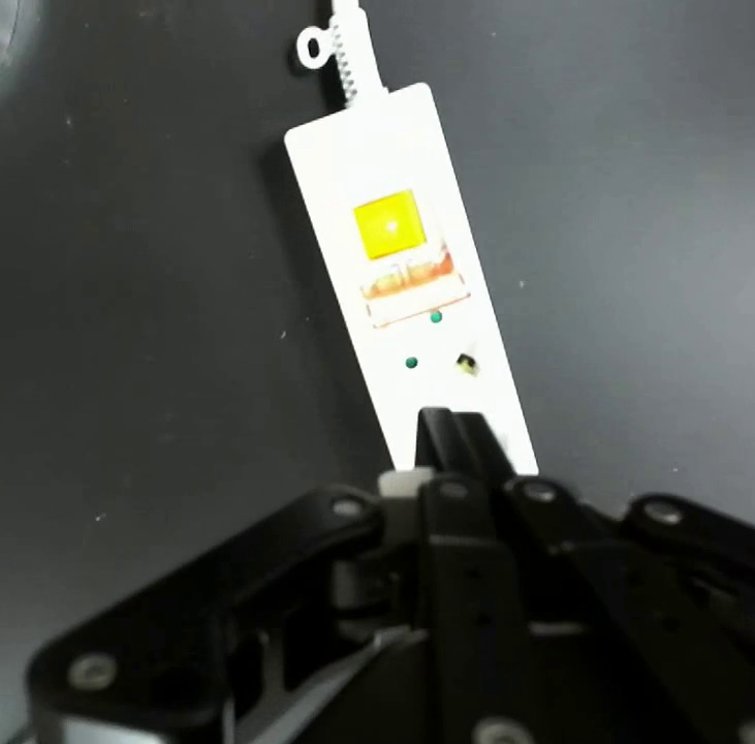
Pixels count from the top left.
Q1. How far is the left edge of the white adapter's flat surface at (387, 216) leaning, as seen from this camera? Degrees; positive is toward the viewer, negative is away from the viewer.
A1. 5

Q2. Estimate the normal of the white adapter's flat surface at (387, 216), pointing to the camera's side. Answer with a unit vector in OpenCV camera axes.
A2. x=0.07, y=0.26, z=-0.96

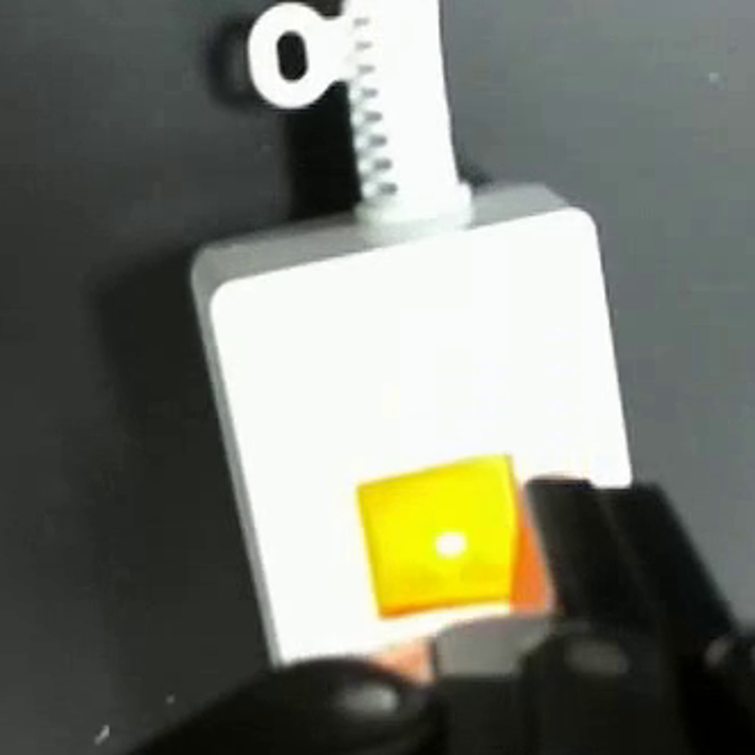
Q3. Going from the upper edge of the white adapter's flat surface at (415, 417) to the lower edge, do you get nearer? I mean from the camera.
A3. no

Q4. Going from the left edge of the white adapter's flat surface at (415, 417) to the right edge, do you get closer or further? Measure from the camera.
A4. further

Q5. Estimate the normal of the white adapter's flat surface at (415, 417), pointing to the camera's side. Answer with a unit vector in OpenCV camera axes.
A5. x=0.20, y=0.21, z=-0.96

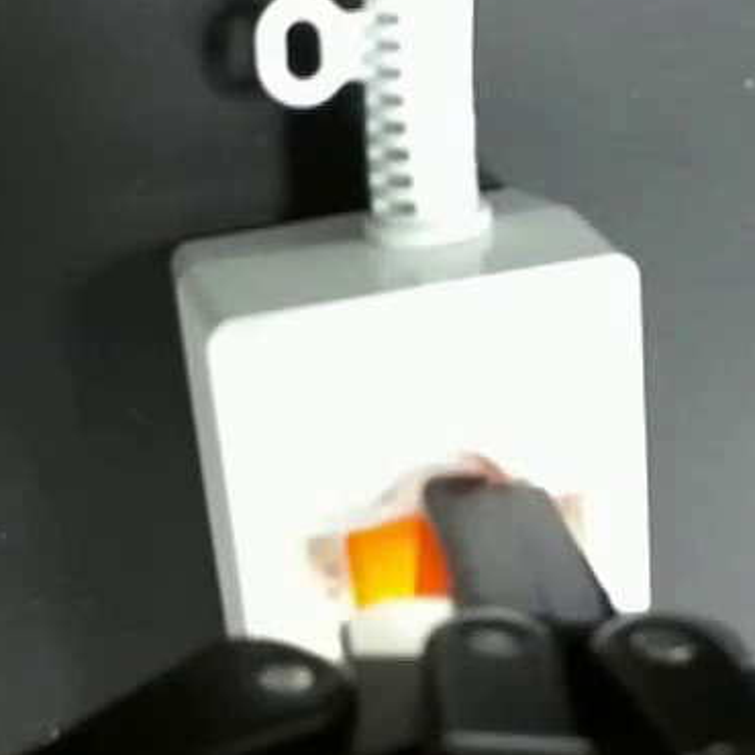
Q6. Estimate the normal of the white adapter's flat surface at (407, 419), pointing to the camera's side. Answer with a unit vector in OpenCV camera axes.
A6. x=0.25, y=0.33, z=-0.91

